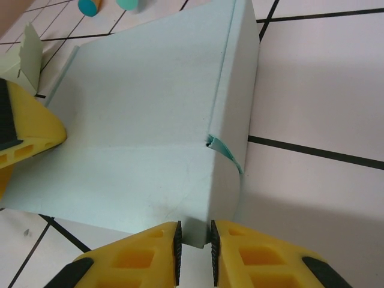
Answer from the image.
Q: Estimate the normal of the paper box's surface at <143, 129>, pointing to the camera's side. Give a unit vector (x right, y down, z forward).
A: [-0.47, -0.40, -0.79]
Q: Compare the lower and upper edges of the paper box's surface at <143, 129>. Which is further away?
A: the upper edge
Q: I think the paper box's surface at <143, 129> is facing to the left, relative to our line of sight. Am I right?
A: yes
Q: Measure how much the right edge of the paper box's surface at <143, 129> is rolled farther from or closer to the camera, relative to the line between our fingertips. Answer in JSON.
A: {"direction": "closer", "degrees": 26}
